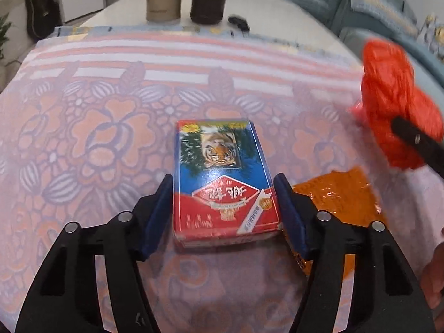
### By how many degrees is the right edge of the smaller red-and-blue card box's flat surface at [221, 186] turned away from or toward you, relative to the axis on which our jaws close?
away by 3°

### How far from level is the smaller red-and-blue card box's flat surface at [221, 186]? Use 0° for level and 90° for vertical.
6°

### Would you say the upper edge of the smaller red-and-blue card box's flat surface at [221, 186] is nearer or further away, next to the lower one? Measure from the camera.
further away

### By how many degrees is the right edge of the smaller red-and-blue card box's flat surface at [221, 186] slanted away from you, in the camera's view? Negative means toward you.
3

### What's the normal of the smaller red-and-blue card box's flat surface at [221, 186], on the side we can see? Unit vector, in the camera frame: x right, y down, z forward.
[0.06, -0.54, -0.84]

